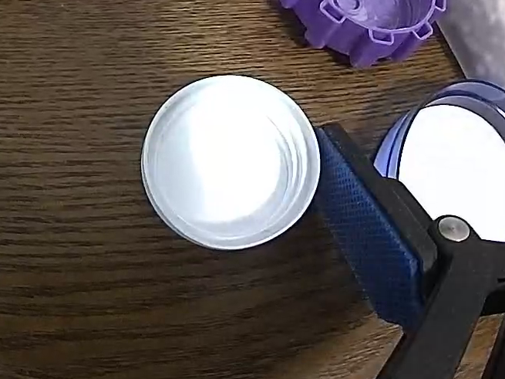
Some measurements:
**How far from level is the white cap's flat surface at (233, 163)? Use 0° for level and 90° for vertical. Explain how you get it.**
Normal (right, down, forward): x=0.23, y=-0.10, z=-0.97
Up: x=0.28, y=-0.22, z=-0.93
Result: 8 deg

